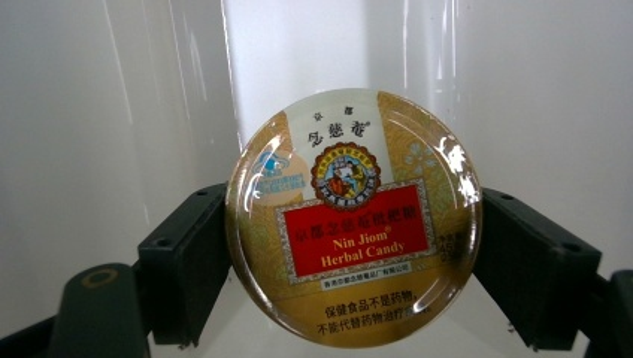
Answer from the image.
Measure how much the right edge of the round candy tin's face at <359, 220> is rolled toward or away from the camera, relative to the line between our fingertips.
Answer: 1° away
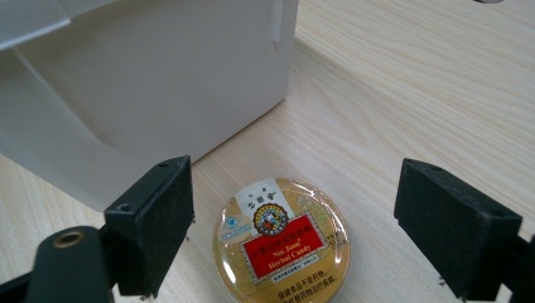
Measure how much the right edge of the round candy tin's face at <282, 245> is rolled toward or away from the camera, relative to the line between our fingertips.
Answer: 2° toward
